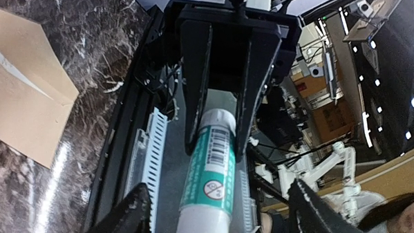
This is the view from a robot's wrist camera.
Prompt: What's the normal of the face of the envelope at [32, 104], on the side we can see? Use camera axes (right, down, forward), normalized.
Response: x=0.84, y=-0.31, z=-0.45

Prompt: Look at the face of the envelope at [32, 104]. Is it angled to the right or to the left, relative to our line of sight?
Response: Right.

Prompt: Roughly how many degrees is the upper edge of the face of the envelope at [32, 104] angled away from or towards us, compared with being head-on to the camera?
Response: Away by 18°.

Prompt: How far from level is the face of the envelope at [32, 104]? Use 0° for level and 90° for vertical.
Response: 2°.

